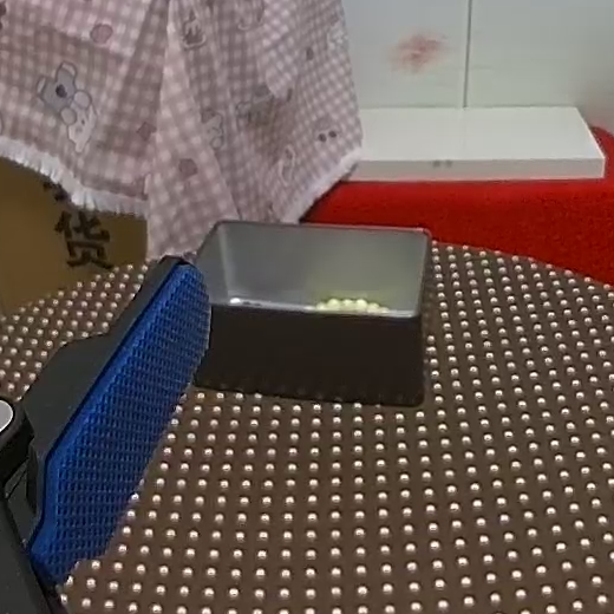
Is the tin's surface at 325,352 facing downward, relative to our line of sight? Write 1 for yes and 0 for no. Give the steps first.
Normal (right, down, forward): (-0.20, 0.60, -0.78)
Result: 1
